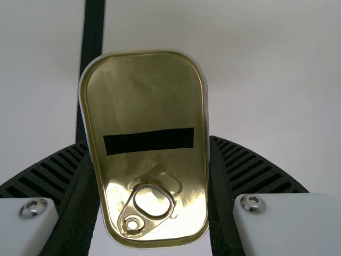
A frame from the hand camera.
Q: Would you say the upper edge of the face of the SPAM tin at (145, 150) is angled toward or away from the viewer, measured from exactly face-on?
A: Toward the viewer
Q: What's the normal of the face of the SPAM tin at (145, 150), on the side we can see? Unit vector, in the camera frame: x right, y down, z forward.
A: x=0.03, y=0.17, z=-0.98
